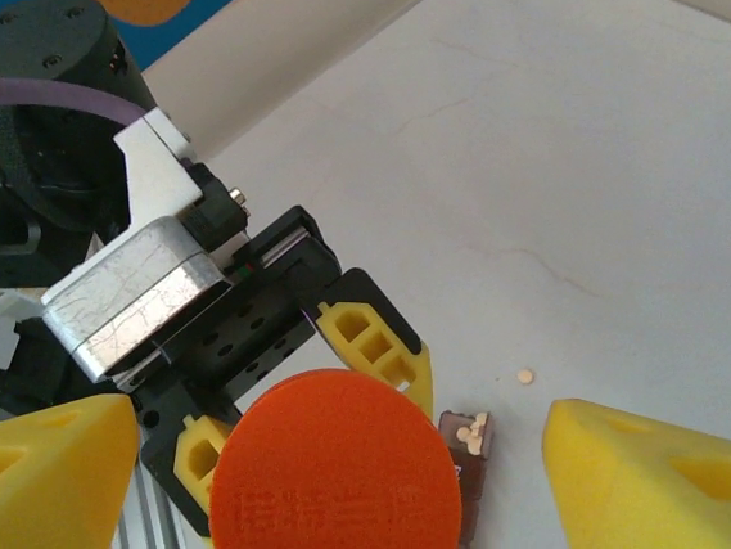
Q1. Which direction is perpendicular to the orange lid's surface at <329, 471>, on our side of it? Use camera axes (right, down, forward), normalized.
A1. x=0.12, y=-0.16, z=-0.98

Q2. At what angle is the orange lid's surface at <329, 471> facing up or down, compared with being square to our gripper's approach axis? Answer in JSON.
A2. {"direction": "up", "degrees": 40}

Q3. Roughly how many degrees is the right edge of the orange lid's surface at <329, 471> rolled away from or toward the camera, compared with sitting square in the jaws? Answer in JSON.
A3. {"direction": "away", "degrees": 4}

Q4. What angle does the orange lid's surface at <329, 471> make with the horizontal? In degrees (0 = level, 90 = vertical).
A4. 34 degrees

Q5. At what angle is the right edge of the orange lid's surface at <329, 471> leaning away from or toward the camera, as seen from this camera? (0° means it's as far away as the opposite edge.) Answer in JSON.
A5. {"direction": "away", "degrees": 3}

